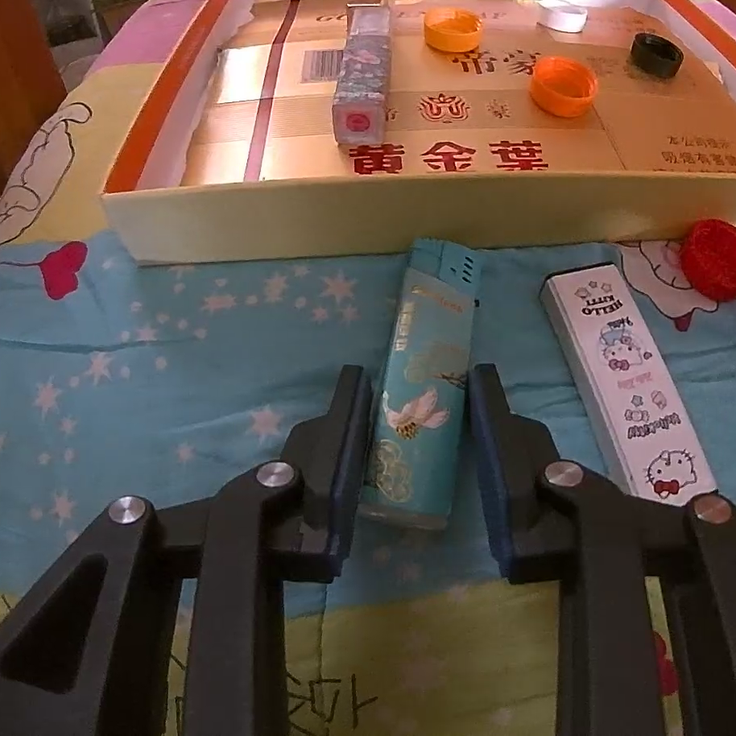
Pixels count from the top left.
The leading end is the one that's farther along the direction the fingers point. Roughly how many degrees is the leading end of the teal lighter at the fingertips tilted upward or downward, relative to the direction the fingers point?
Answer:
39 degrees up
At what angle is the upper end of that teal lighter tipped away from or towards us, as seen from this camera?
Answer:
23 degrees away
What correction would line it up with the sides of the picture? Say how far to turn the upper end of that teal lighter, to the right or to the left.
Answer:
Turn it 7 degrees left
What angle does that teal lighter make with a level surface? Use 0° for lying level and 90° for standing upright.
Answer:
3 degrees
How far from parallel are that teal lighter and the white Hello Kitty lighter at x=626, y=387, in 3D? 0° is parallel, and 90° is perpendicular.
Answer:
20 degrees
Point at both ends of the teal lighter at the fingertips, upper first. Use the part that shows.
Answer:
x=442, y=241 and x=407, y=528
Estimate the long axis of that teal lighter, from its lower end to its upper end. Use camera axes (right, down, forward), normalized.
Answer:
(0.17, -0.91, 0.37)
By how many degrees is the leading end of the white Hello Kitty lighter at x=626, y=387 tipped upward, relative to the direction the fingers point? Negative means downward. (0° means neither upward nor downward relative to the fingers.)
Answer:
36
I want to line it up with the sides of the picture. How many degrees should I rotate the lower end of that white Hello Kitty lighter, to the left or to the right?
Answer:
Turn it 23 degrees left
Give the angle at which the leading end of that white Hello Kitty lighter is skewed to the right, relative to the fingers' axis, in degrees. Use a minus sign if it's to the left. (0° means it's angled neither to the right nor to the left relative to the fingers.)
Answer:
-15
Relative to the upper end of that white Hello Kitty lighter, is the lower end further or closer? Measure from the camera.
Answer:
Closer
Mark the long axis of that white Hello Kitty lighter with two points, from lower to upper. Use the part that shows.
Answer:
x=675, y=511 and x=570, y=265
